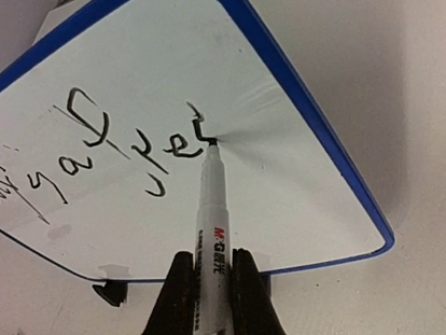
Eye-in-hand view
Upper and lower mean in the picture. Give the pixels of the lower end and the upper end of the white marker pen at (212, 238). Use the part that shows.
(210, 334) and (214, 142)
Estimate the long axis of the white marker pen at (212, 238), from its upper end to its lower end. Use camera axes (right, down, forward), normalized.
(0.01, 0.57, -0.82)
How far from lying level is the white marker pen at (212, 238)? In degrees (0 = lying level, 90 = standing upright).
28 degrees
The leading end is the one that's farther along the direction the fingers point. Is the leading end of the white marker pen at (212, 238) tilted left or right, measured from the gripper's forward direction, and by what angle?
1 degree right
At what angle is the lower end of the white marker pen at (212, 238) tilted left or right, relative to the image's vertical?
1 degree left
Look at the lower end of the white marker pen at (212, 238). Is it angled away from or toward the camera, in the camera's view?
toward
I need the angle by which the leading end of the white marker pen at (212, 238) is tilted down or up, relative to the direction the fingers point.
5 degrees down
